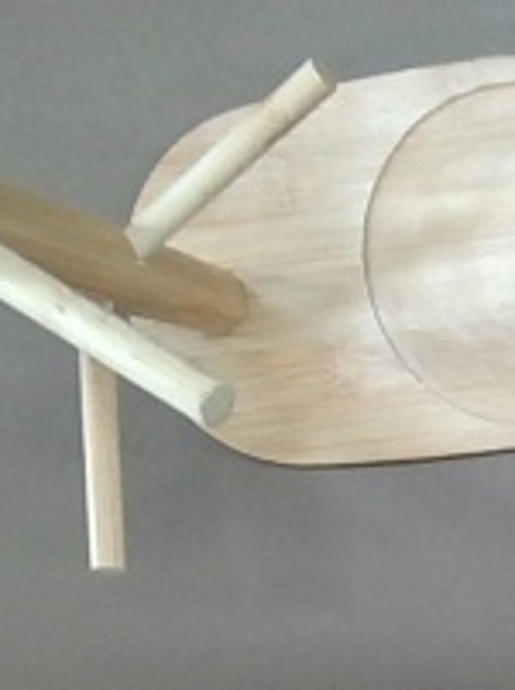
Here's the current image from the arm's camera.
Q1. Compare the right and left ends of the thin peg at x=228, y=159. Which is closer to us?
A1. the right end

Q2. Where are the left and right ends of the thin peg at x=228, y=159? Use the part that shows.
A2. x=131, y=246 and x=327, y=71

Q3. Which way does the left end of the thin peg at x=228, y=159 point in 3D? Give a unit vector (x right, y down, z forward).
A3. (-0.73, 0.59, 0.34)

